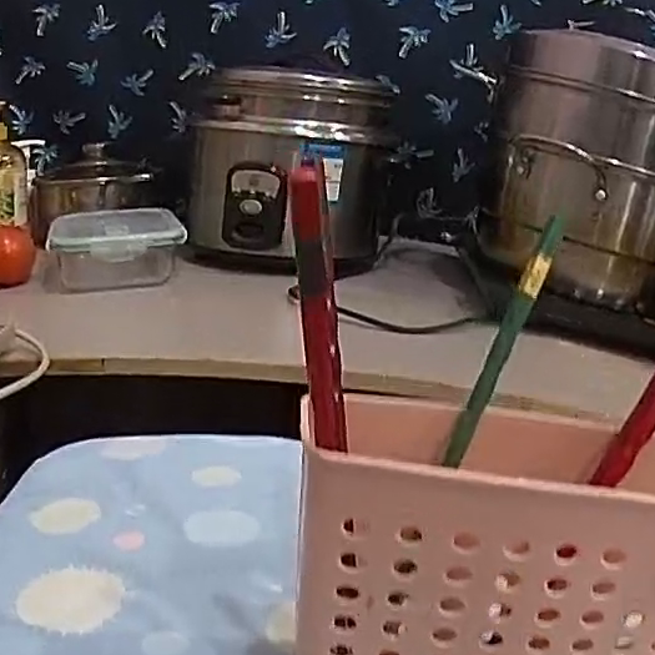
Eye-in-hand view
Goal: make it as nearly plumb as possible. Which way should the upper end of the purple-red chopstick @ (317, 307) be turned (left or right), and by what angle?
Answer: Turn it 9° right.
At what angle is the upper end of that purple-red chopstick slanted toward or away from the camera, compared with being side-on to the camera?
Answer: 32° toward.
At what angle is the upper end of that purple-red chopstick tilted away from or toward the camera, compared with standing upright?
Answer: 17° toward.
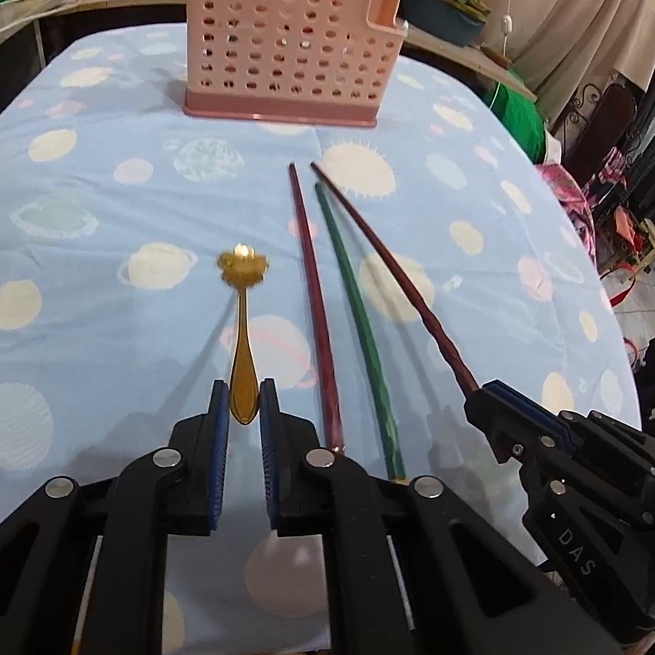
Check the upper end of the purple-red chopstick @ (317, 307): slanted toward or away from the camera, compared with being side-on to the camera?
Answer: Away.
